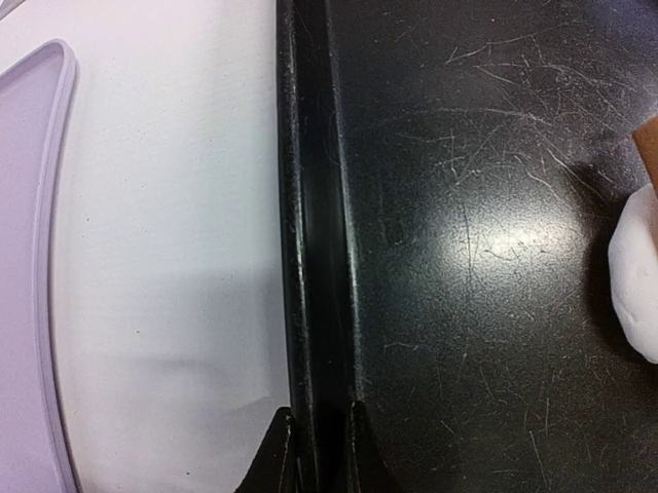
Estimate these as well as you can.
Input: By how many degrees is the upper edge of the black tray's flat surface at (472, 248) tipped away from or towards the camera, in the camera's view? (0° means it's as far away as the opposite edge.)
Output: 6 deg away from the camera
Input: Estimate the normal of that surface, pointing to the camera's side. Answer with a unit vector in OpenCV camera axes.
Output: (-0.16, -0.11, -0.98)
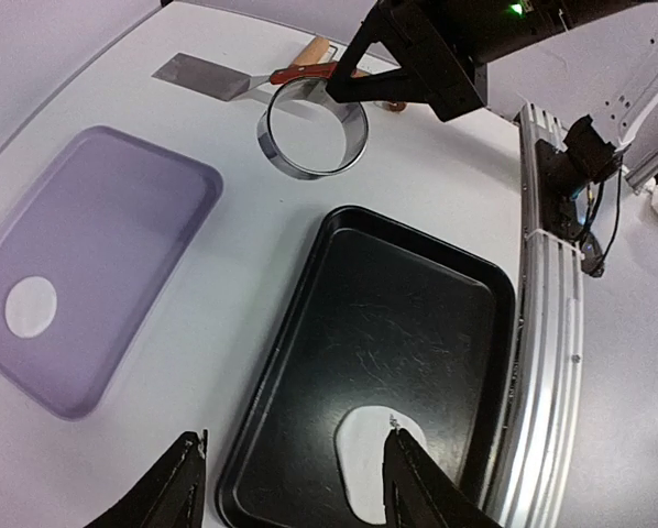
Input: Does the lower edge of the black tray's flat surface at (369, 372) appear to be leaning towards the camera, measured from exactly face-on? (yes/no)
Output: Yes
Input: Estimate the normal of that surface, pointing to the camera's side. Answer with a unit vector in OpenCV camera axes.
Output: (0.22, -0.42, -0.88)
